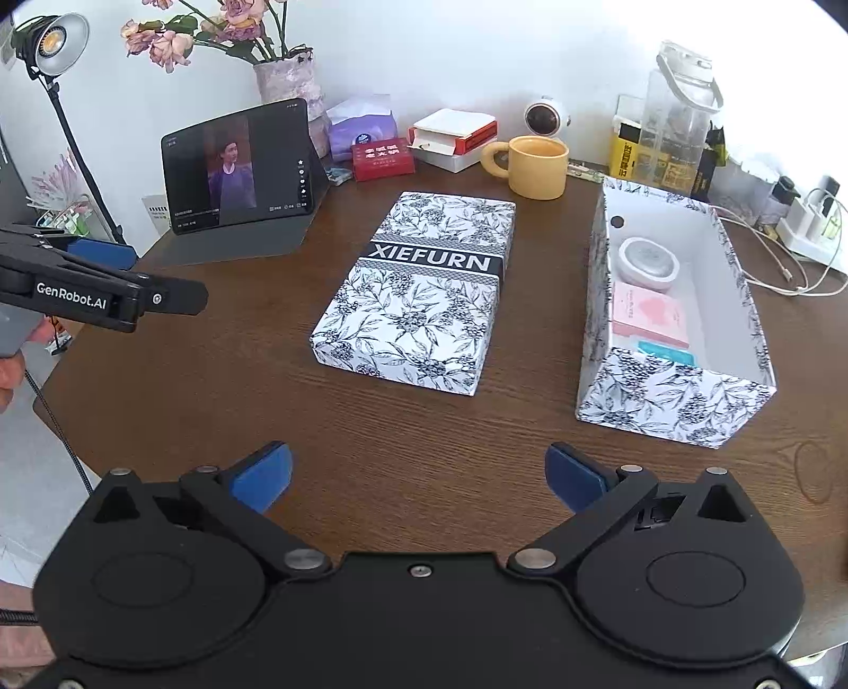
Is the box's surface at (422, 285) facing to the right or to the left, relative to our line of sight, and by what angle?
Left by 8°
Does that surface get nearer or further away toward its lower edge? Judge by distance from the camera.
Nearer
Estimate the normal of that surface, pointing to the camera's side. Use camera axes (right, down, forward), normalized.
(-0.09, -0.63, -0.77)
